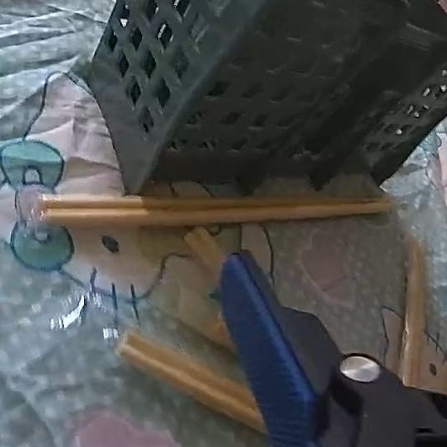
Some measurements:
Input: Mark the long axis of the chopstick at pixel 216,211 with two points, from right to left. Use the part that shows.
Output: 392,205 and 39,211
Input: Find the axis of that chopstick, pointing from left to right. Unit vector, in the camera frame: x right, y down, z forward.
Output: [0.79, -0.02, 0.62]
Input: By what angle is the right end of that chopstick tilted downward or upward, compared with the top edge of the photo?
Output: Upward by 1°.
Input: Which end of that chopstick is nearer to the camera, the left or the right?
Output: The left end.
